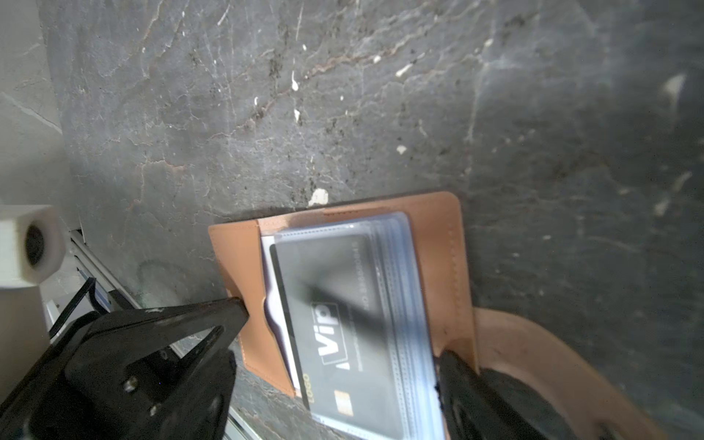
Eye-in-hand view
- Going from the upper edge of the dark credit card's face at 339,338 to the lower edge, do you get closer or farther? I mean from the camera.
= Farther.
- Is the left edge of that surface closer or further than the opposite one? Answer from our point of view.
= Further.
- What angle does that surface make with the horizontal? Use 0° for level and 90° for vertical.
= 5 degrees.
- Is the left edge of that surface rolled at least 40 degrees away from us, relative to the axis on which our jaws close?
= No.
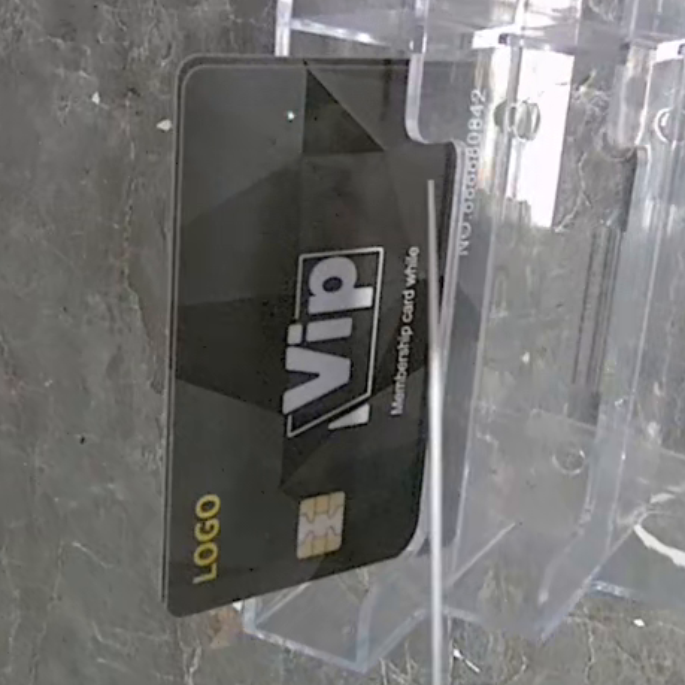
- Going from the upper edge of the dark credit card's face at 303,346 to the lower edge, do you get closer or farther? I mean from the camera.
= Farther.
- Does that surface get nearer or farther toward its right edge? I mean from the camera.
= Farther.
